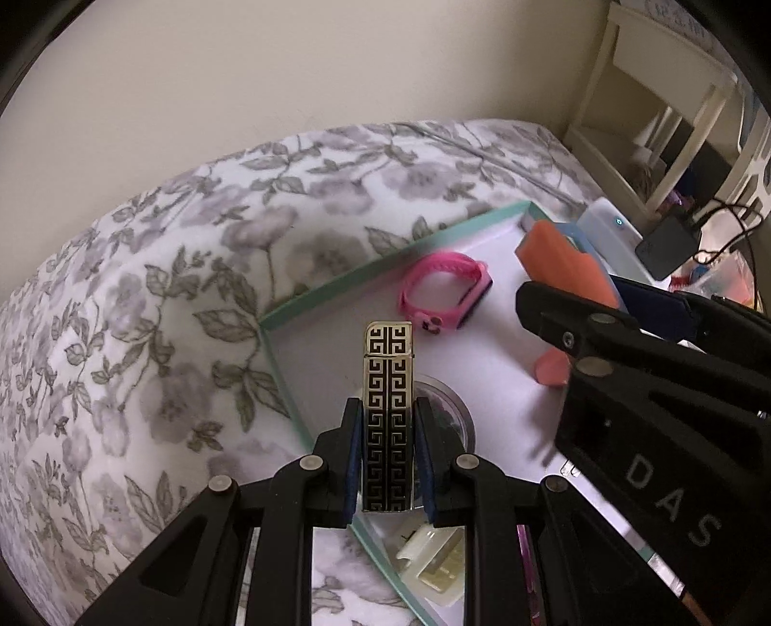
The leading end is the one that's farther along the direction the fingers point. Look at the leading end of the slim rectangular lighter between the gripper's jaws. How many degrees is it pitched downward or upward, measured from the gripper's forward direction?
54 deg upward
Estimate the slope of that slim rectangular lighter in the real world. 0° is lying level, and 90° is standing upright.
1 deg
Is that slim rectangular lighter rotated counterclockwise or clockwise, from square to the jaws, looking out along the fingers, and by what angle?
2 deg clockwise
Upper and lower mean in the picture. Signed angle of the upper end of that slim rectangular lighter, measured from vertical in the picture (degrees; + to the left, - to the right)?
-2
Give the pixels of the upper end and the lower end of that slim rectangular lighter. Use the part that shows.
(390, 321) and (385, 512)
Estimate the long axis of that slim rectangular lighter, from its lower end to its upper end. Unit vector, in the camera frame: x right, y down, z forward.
x=0.03, y=-0.91, z=0.41
